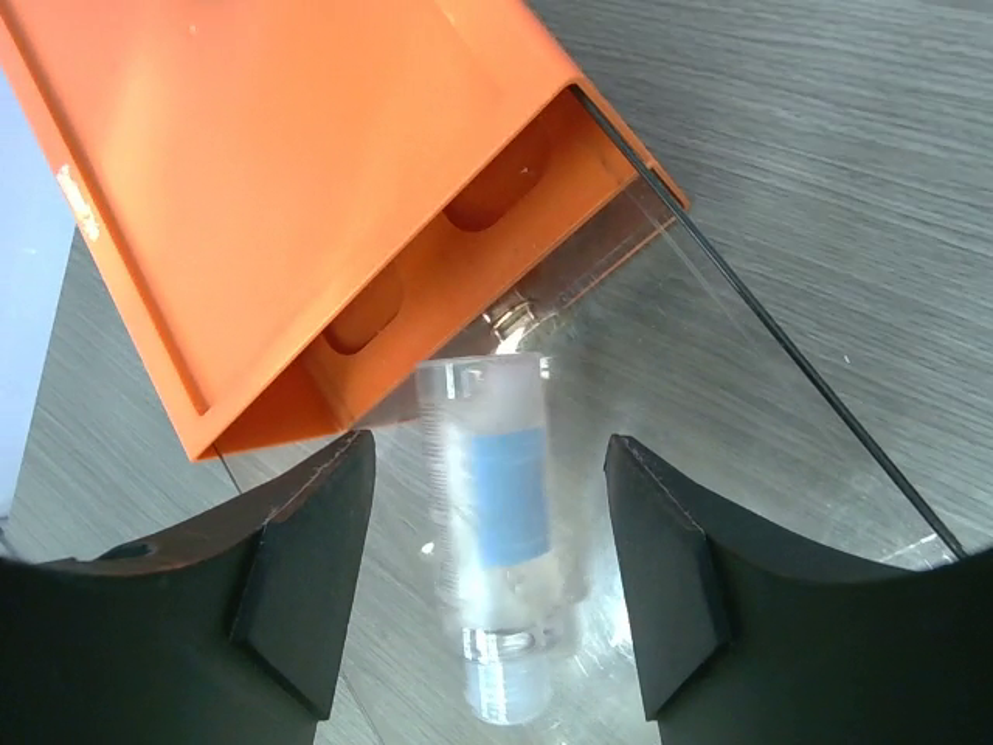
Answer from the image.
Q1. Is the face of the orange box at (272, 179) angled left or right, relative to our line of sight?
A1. left

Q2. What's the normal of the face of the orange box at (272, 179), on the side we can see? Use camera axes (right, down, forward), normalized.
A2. x=-0.48, y=0.04, z=-0.87

